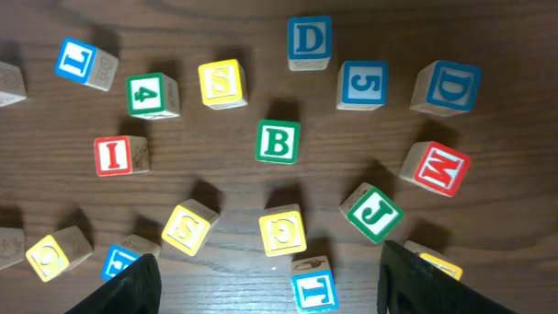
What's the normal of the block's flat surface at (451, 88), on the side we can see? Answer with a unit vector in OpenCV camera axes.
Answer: x=-0.07, y=0.01, z=-1.00
